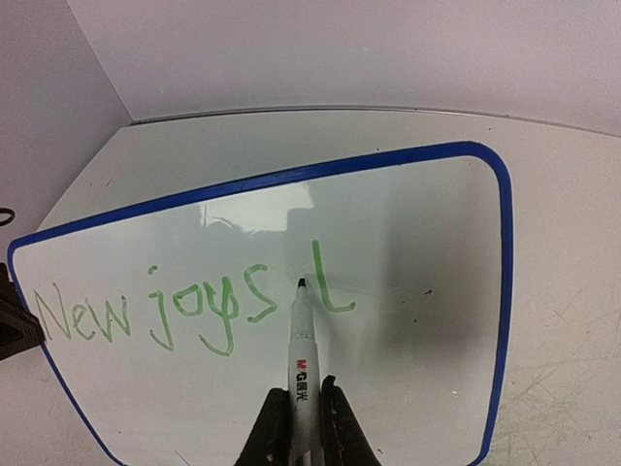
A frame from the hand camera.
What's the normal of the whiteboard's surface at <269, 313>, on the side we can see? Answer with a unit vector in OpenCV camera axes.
(-0.12, 0.25, -0.96)
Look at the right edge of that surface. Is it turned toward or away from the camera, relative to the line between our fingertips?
Toward the camera
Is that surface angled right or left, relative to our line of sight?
Left
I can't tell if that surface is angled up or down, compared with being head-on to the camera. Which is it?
Down
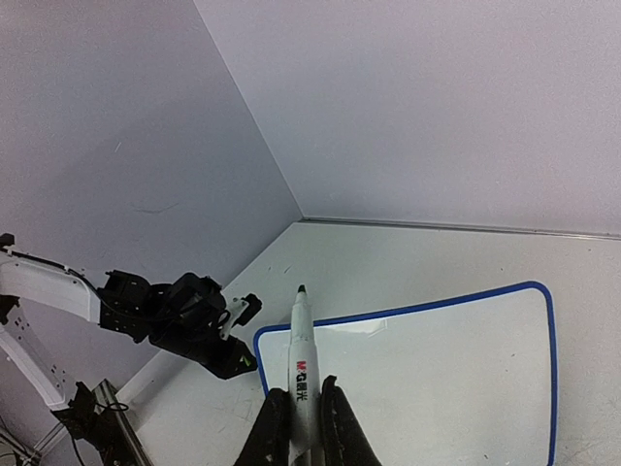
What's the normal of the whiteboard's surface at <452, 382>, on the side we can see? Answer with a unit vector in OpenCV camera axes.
(-0.40, 0.01, -0.92)
